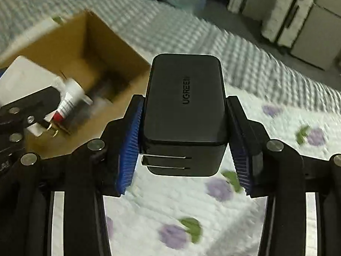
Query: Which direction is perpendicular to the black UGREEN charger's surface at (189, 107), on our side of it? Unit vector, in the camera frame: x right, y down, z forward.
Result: x=0.03, y=-0.55, z=-0.83
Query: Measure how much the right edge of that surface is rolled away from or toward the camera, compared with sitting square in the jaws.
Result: 4 degrees away from the camera
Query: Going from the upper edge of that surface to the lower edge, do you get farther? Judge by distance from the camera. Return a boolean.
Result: False
